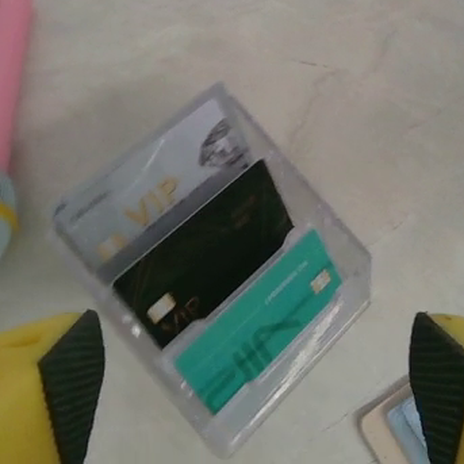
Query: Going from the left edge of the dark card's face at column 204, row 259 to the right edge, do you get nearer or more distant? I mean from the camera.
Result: More distant.
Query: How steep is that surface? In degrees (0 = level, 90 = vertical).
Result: 51 degrees.
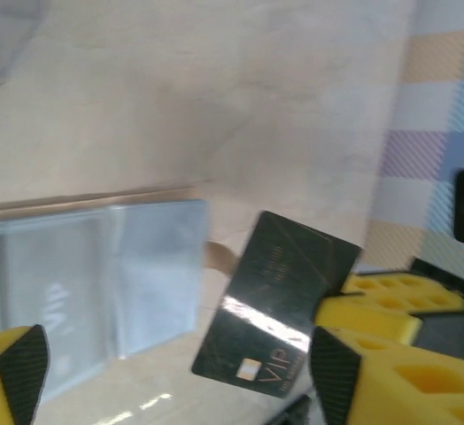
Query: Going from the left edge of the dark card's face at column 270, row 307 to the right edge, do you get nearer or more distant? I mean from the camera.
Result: More distant.
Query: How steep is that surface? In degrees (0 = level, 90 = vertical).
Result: 44 degrees.
